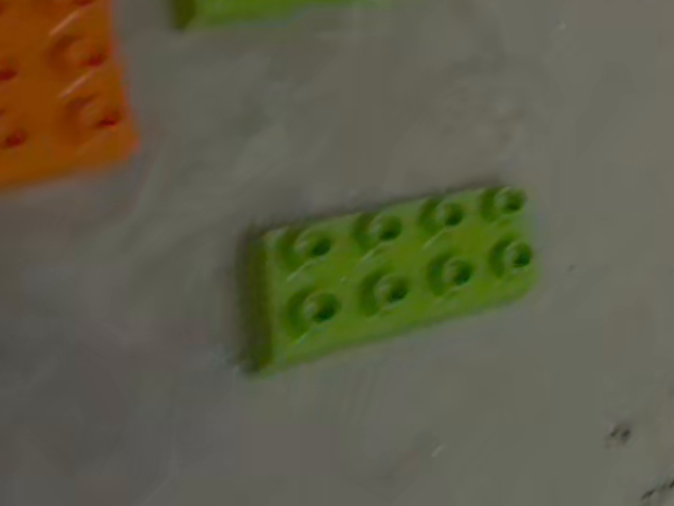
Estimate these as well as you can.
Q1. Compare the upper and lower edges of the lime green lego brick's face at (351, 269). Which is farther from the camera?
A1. The upper edge

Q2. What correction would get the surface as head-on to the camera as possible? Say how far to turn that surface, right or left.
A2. Turn it left by 26 degrees

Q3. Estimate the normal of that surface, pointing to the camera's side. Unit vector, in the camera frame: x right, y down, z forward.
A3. (0.40, -0.34, -0.85)

